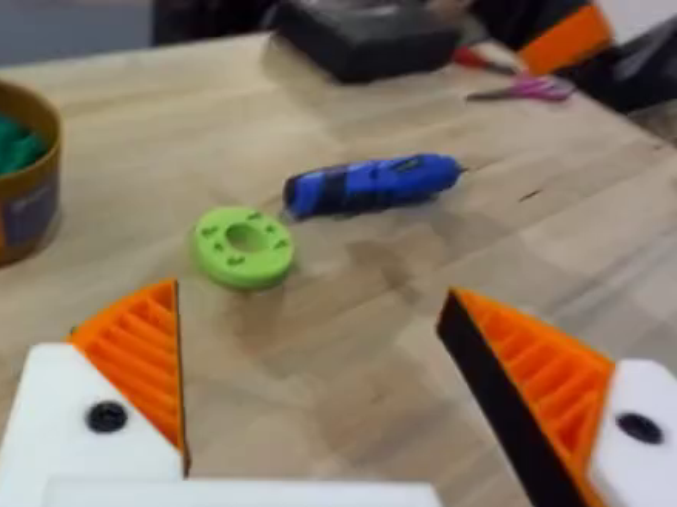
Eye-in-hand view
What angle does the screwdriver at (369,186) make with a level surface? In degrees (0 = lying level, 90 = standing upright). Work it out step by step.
Ends: right (463,170); left (284,201)
Axis, left to right (right, down, forward): (0.81, -0.17, 0.56)
Up: (0.35, -0.69, -0.64)
Result: 3 degrees
